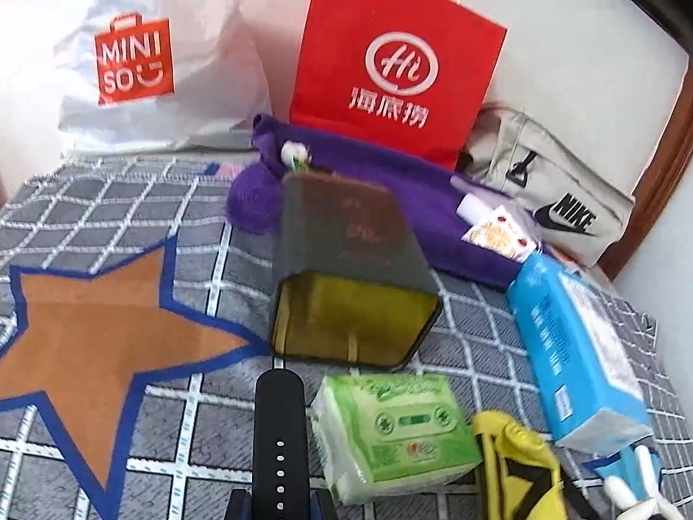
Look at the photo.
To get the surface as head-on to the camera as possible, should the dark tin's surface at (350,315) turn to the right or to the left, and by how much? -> Turn it 8 degrees left.
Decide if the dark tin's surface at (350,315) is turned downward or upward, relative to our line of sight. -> Down.
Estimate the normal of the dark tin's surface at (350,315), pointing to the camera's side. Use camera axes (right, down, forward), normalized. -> [0.10, 0.58, -0.80]
